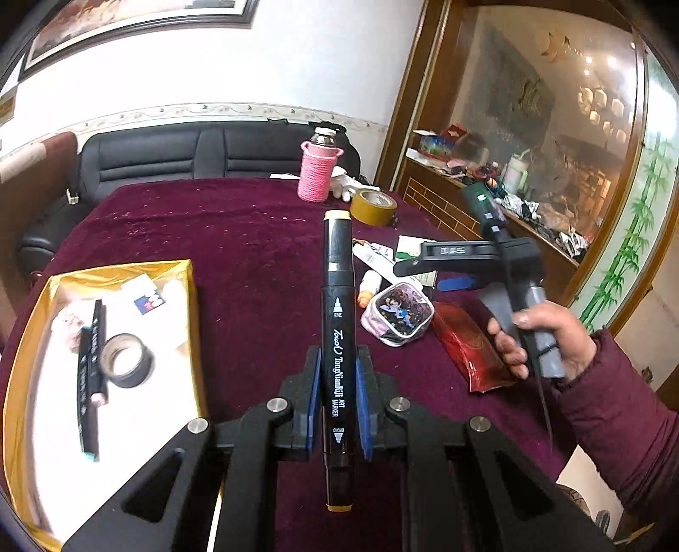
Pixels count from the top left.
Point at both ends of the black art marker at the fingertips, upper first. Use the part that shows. (337, 210) and (339, 512)
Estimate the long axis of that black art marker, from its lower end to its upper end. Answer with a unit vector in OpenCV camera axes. x=-0.01, y=-0.96, z=0.28
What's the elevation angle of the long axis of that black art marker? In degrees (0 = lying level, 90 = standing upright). 38°
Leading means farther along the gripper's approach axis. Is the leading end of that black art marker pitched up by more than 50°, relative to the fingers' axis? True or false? true
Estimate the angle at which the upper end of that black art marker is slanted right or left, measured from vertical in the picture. 0°
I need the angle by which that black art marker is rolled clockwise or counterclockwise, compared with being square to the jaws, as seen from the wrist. counterclockwise by 1°
